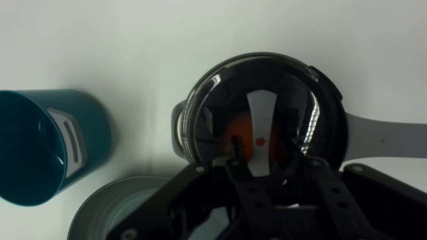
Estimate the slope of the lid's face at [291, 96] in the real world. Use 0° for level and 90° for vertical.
6°
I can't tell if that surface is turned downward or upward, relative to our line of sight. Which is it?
downward
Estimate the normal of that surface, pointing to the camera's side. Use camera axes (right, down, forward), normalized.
[-0.12, 0.24, -0.96]
